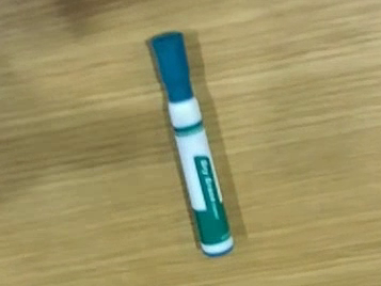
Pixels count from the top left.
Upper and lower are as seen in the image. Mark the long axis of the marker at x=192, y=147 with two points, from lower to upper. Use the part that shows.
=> x=220, y=256 and x=162, y=33
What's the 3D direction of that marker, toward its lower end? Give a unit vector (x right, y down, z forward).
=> [0.24, 0.91, 0.32]
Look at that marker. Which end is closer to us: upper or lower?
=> the upper end
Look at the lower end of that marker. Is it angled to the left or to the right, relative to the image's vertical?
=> to the right
